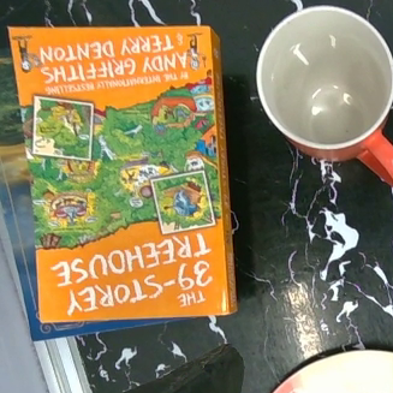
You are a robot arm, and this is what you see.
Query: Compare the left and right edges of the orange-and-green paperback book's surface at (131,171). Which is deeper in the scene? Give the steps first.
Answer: Normal (right, down, forward): [-0.33, -0.08, -0.94]
Result: left
